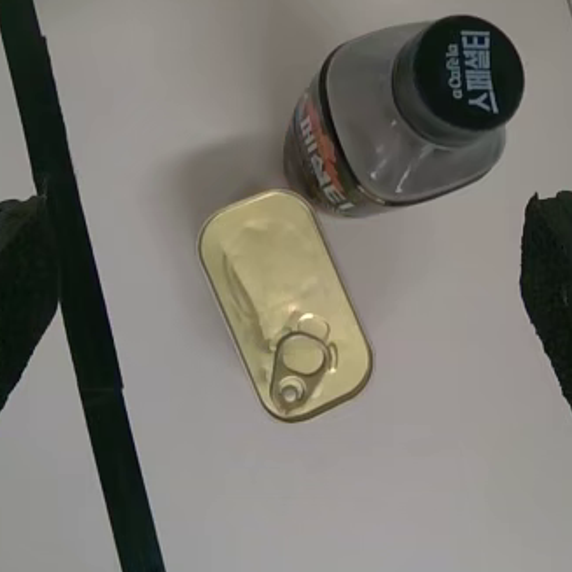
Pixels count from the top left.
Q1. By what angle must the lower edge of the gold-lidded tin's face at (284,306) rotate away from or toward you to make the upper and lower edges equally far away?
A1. turn it 4° toward me

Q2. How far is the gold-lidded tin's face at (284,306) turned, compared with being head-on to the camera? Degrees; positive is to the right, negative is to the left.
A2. 7

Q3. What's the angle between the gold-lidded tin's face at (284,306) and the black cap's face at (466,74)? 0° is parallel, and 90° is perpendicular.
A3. 4°

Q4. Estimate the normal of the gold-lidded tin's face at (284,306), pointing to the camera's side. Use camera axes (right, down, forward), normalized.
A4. (0.12, 0.04, -0.99)

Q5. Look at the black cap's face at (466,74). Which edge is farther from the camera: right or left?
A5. the right edge

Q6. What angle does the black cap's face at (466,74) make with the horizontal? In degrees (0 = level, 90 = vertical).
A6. 0°

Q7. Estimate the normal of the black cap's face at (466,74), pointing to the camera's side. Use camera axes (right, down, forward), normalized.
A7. (0.19, 0.00, -0.98)

